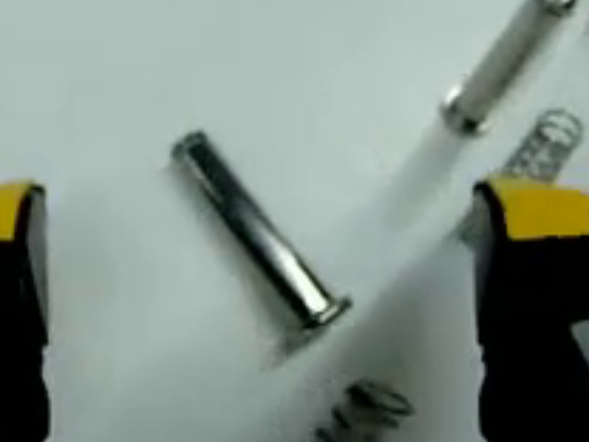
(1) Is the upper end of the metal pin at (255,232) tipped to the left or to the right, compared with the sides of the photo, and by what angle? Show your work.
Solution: Ends: upper (184,137); lower (329,324)
Result: 38 degrees to the left
